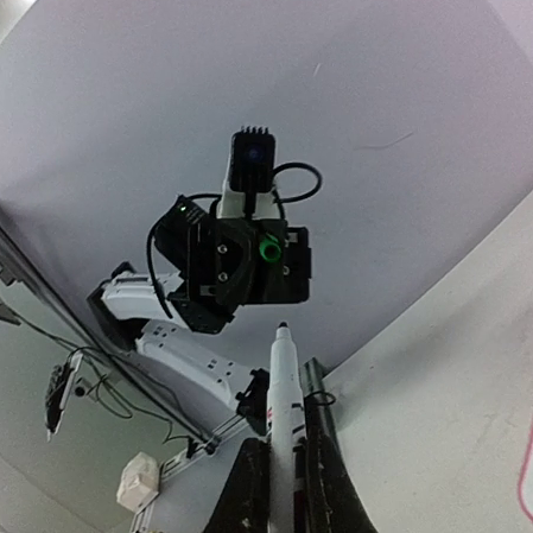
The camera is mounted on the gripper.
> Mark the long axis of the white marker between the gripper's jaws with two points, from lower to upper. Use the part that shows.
285,532 and 285,323
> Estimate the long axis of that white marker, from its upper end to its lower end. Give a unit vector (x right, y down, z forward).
x=-0.04, y=0.43, z=-0.90
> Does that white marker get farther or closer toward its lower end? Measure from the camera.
closer
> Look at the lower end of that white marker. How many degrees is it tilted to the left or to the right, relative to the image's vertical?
0 degrees
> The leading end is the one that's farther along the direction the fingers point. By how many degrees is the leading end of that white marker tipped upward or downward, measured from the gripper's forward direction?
downward by 4 degrees
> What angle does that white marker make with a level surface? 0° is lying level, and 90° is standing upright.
5 degrees
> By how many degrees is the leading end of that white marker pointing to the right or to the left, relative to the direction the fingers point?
0 degrees
